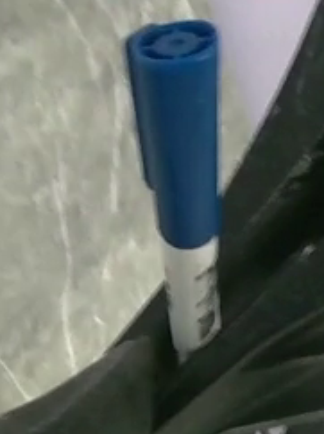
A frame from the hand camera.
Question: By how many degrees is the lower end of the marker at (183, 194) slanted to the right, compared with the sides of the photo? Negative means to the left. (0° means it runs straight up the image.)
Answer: 6

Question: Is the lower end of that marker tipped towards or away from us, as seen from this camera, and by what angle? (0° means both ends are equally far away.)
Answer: Away by 51°

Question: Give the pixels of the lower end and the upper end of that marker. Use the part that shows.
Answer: (200, 357) and (166, 21)

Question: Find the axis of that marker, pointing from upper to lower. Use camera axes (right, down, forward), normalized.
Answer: [0.08, 0.64, 0.76]

